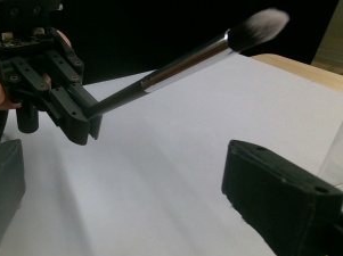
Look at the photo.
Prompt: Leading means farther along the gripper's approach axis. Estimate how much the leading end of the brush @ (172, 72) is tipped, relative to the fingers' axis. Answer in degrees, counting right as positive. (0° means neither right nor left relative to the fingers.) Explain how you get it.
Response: Ends: left (85, 115); right (287, 14)
Axis, right to left (right, down, forward): (-0.69, 0.17, 0.70)
Fingers: (-0.27, -0.28, 0.92)
Result: -31

